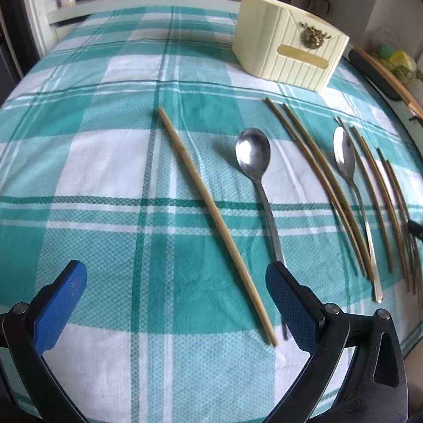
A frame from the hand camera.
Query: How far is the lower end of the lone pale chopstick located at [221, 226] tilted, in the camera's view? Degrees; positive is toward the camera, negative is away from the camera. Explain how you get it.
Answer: Ends: lower [276, 347]; upper [158, 107]
Axis, upper to lower (right, down, forward): x=0.43, y=0.85, z=-0.32
Result: 21
